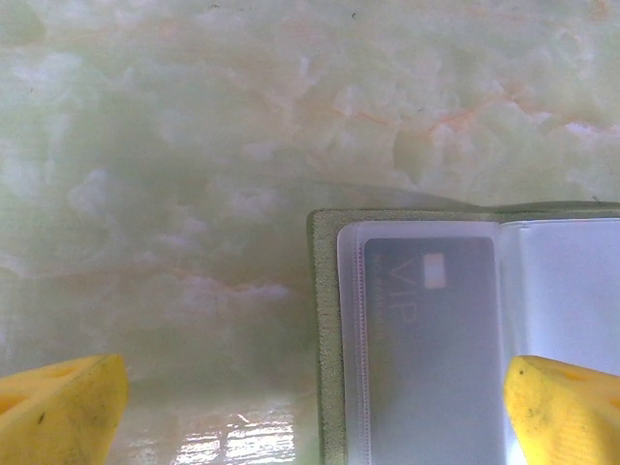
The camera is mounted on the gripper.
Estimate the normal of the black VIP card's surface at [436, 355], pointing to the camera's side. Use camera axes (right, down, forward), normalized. (0.25, -0.06, -0.97)
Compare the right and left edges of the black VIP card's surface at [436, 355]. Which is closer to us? Left
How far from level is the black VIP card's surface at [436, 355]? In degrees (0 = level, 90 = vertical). 1°
